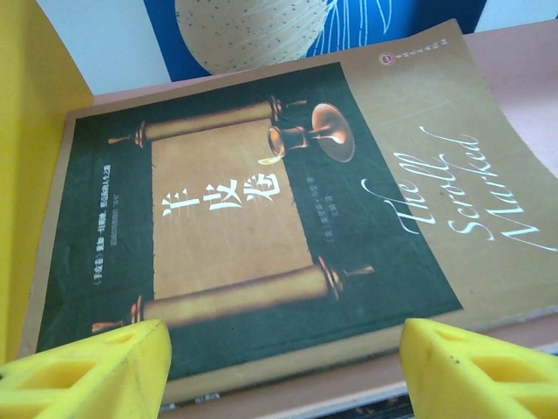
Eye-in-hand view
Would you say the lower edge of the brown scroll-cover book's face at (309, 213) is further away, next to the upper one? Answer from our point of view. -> no
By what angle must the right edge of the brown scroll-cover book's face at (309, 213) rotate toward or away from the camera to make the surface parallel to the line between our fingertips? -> turn it away from the camera by 2 deg
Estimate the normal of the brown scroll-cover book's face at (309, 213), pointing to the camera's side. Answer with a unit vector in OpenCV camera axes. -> (-0.05, -0.55, -0.83)
